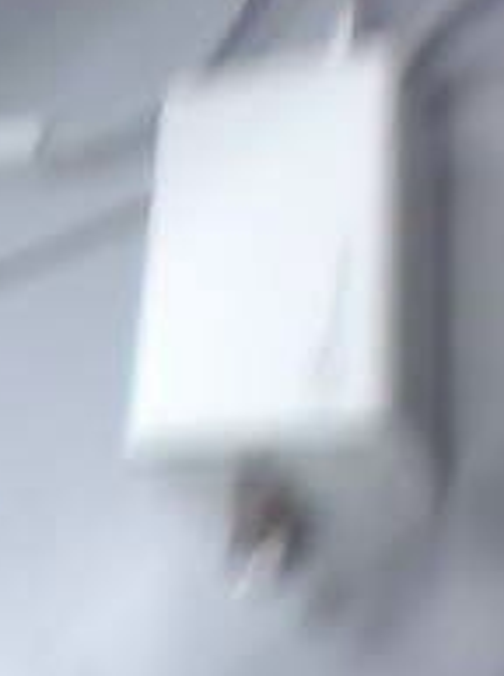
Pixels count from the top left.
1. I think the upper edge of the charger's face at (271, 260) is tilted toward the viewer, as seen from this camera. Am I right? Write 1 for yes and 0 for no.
0
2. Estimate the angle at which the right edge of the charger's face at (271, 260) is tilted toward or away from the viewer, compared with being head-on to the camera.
22 deg toward the viewer
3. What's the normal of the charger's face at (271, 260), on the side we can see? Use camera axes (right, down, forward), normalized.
[-0.34, -0.43, -0.84]
